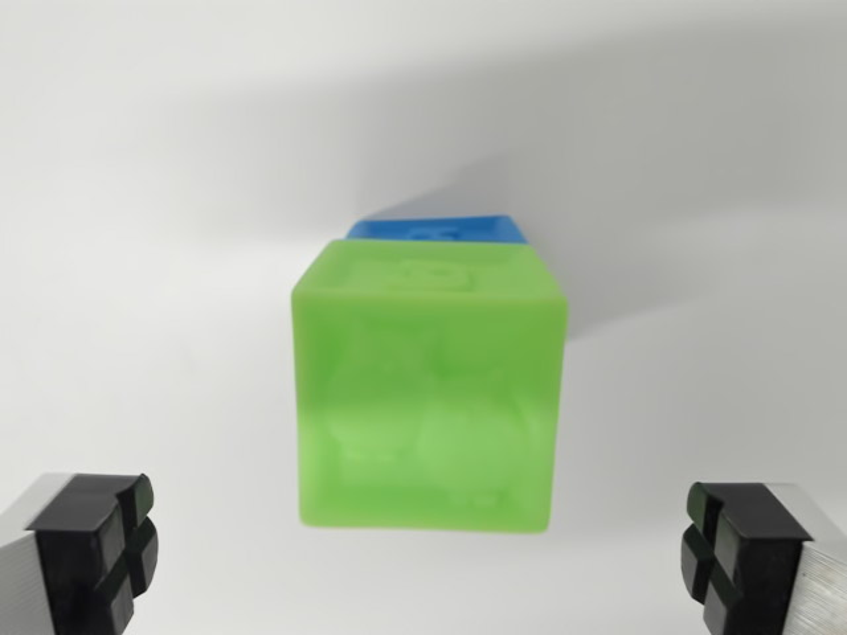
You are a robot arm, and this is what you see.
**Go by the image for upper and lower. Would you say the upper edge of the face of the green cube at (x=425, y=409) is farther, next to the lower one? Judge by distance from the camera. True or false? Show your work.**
Normal (right, down, forward): (-0.04, 0.28, -0.96)
Result: False

